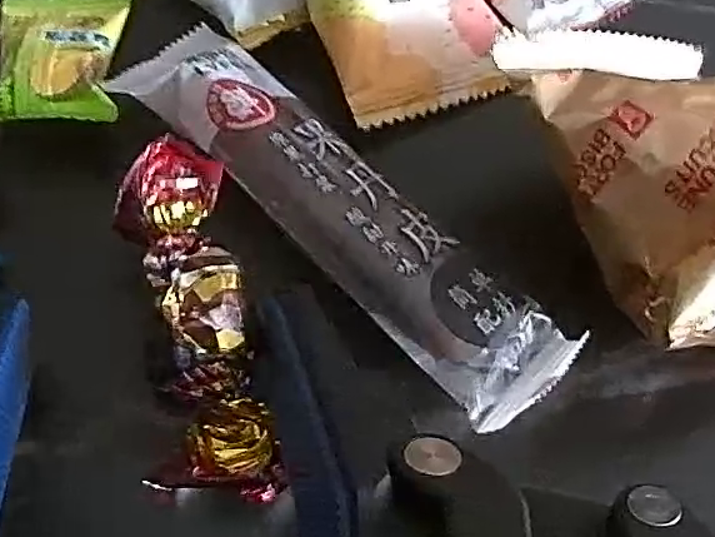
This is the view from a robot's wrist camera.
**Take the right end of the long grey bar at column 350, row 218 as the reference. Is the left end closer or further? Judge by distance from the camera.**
further

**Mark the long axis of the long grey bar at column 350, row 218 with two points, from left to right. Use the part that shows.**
column 151, row 36 and column 543, row 402

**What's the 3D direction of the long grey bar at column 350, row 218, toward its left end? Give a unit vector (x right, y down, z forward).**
x=-0.70, y=-0.67, z=0.26

